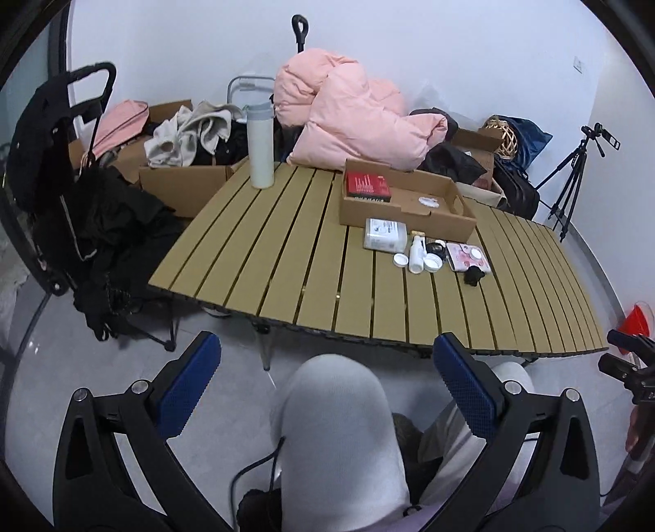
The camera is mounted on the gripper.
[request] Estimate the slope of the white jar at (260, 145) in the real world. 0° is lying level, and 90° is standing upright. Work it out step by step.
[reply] Ends: upper (259, 102); lower (262, 188)
Axis, lower to upper (right, down, forward): [0.09, -0.67, -0.74]
Up: [0.09, -0.67, -0.74]
Result: 90 deg
